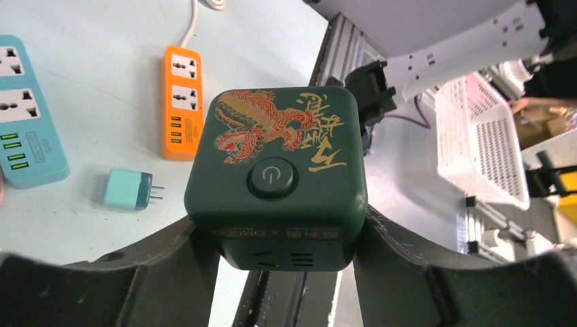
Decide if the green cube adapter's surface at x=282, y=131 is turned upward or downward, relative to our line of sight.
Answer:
up
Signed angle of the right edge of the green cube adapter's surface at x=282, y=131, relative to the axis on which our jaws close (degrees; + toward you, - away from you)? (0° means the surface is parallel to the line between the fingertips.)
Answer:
4
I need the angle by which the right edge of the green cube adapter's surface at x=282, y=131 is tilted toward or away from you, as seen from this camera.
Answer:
toward by 7 degrees
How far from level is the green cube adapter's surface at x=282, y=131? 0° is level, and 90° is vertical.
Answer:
39 degrees
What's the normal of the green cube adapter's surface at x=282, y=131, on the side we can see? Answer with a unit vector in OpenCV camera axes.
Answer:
(-0.08, -0.56, -0.82)
